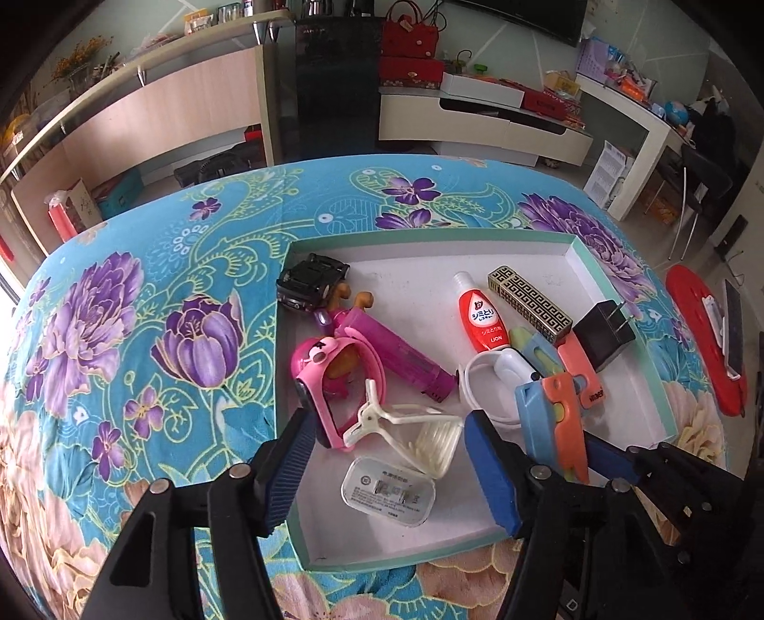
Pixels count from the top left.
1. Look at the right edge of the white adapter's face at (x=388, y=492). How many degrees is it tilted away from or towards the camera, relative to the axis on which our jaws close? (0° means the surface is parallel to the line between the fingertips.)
2° away
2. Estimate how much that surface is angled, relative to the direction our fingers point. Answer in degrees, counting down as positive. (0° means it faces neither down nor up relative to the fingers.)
-44
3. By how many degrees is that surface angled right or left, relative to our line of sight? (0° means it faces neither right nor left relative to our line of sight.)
3° right
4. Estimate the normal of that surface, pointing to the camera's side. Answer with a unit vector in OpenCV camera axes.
[0.04, -0.55, -0.83]
